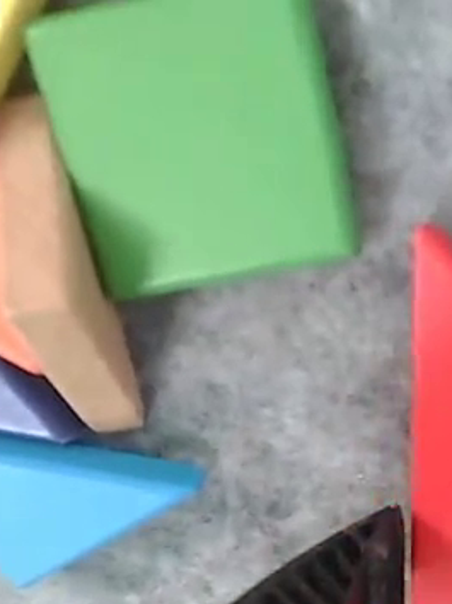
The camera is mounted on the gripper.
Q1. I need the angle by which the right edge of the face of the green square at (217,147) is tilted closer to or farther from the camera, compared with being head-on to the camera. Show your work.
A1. Normal (right, down, forward): [-0.26, 0.22, -0.94]
Result: 15 degrees closer to the camera

